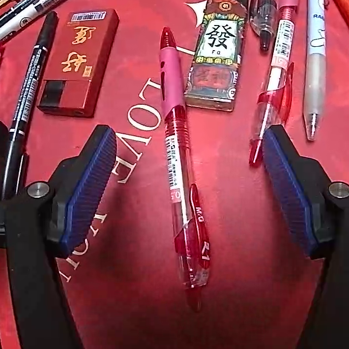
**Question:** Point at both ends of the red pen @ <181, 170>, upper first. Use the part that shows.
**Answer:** <166, 27> and <198, 310>

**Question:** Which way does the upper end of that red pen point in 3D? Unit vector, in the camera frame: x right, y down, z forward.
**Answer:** (-0.10, -0.97, 0.20)

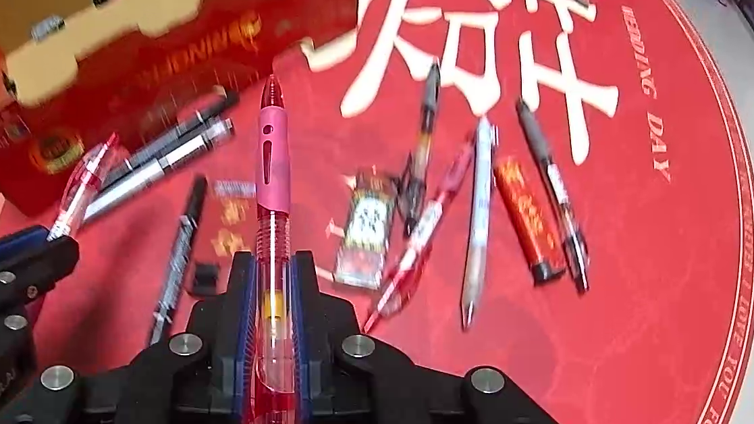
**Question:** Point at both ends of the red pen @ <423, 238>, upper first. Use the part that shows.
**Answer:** <470, 138> and <369, 335>

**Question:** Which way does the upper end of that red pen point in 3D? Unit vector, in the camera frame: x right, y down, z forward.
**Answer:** (0.46, -0.76, 0.45)

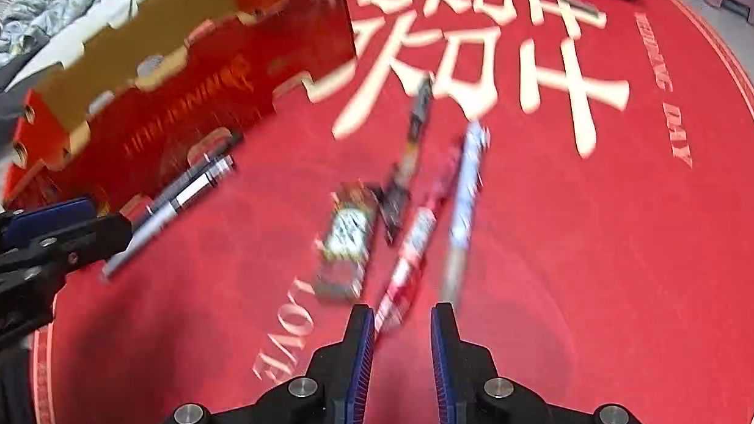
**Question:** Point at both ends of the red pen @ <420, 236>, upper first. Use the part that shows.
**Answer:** <460, 138> and <380, 334>

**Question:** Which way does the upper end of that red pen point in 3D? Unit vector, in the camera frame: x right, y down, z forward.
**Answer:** (0.39, -0.80, 0.45)

